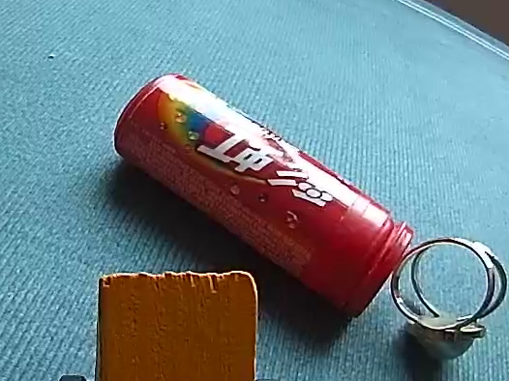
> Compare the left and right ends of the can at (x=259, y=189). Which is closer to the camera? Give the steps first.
Ends: left (x=129, y=100); right (x=386, y=283)
Axis, right to left (right, down, forward): x=-0.80, y=-0.57, z=0.18
Result: the right end
